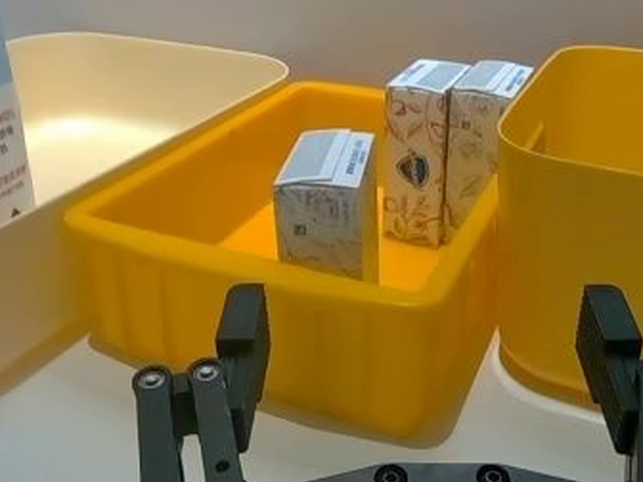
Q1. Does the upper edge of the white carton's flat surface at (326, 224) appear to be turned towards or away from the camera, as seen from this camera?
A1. towards the camera

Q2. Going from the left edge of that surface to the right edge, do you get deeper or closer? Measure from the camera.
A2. closer

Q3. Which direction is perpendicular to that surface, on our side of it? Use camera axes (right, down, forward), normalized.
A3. (-0.22, 0.46, -0.86)

